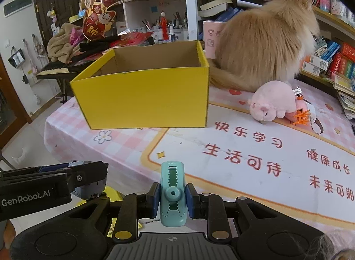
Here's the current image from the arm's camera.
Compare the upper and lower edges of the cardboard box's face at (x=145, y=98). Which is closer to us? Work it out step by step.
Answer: Normal (right, down, forward): (-0.04, 0.68, -0.73)
Result: The upper edge.
